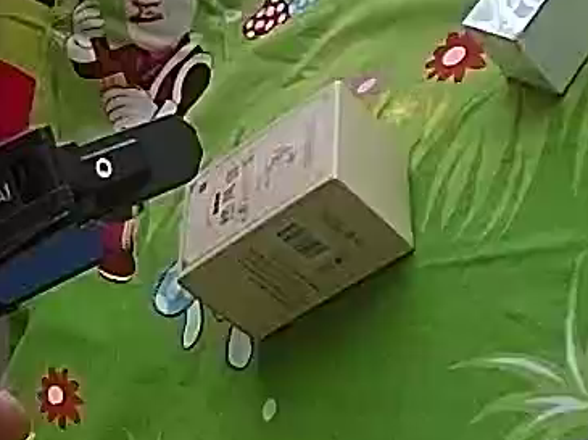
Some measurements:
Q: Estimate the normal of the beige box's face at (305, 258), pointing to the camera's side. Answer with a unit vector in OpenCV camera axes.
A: [-0.04, 0.75, -0.66]
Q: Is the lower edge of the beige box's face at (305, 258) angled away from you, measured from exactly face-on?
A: yep
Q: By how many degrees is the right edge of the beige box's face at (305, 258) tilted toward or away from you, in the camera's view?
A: 2° toward
